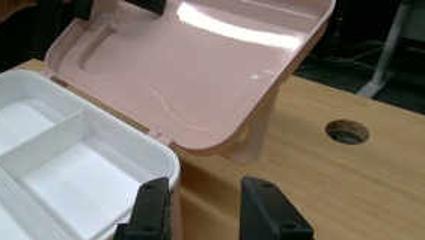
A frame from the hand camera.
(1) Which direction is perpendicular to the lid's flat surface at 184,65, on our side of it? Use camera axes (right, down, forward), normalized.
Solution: x=-0.16, y=-0.59, z=-0.79
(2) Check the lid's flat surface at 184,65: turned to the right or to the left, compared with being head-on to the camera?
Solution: to the left
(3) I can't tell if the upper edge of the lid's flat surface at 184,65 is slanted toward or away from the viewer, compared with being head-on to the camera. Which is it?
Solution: away from the viewer
